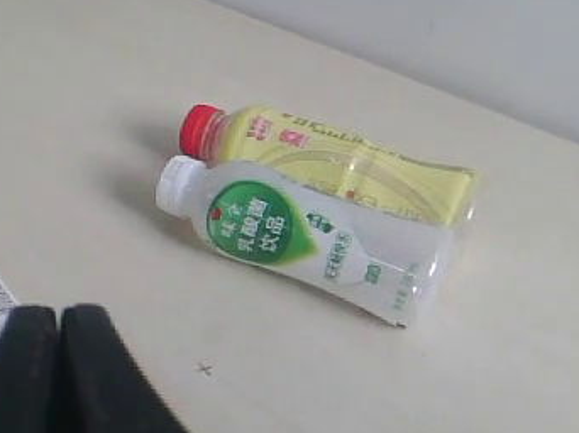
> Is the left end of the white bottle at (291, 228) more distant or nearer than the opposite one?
more distant
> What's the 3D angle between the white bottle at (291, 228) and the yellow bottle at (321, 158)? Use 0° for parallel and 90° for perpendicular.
4°
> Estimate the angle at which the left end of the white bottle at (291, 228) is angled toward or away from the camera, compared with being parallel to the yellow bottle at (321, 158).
4° toward the camera
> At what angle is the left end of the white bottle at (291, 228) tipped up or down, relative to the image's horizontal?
22° up
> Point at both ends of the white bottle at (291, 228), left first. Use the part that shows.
(161, 176) and (437, 286)
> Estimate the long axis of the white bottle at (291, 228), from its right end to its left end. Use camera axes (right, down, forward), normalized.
x=-0.90, y=-0.35, z=0.24
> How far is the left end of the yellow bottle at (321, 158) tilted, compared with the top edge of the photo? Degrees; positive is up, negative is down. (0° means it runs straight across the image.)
18
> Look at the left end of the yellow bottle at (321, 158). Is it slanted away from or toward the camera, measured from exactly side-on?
away from the camera
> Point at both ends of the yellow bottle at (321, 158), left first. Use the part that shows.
(186, 114) and (473, 207)
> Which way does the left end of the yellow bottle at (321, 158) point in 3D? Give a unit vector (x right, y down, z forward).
x=-0.89, y=-0.34, z=0.31
